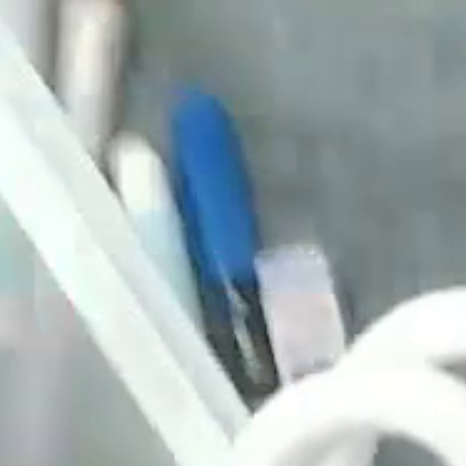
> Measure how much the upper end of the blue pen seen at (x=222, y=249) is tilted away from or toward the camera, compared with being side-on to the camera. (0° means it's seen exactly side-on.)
Away by 4°
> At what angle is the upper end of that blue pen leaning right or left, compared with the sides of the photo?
Left by 11°
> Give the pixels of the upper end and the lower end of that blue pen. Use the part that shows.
(x=190, y=88) and (x=253, y=402)
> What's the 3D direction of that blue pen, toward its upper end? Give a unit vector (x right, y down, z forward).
[-0.18, -0.98, 0.08]
